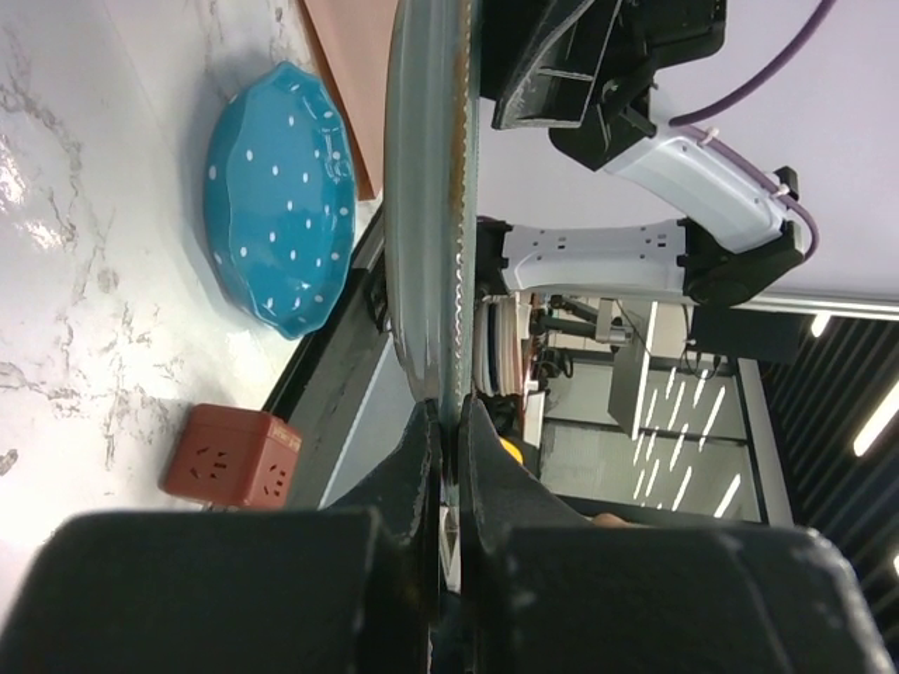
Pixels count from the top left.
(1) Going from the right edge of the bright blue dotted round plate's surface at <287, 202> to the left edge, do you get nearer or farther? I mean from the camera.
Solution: Nearer
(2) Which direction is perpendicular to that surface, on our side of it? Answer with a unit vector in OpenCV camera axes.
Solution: (0.97, 0.11, -0.23)
